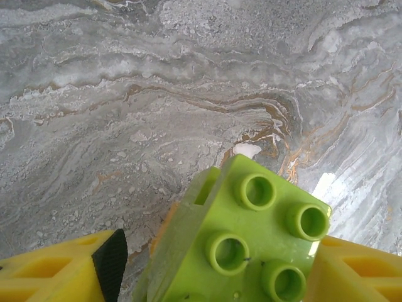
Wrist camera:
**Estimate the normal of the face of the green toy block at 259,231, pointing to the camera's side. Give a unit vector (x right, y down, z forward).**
x=0.11, y=-0.09, z=-0.99

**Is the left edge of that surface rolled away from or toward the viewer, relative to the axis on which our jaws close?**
toward the viewer

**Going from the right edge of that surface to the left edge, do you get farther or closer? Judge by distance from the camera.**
closer

